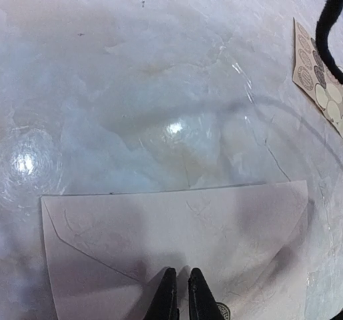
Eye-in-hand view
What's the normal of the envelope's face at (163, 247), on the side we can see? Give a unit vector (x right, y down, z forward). x=0.44, y=-0.18, z=-0.88
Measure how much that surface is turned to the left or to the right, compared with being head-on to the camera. 24° right
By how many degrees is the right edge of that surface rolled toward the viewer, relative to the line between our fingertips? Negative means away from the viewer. -29
